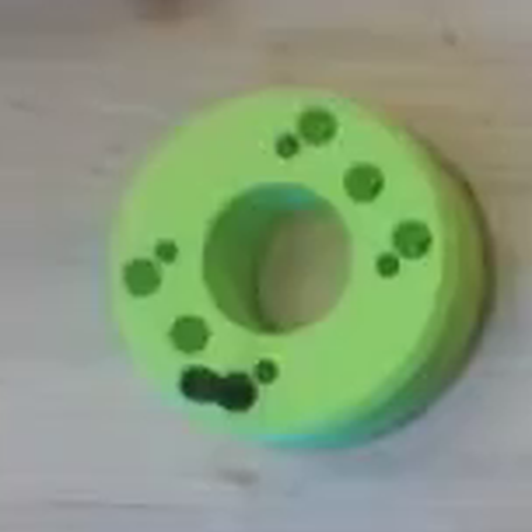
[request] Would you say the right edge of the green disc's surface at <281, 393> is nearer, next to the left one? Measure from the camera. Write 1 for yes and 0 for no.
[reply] 1
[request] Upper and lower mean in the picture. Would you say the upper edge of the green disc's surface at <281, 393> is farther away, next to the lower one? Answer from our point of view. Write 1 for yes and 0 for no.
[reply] 1
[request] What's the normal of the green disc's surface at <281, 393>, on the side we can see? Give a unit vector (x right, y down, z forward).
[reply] [-0.51, -0.25, -0.82]
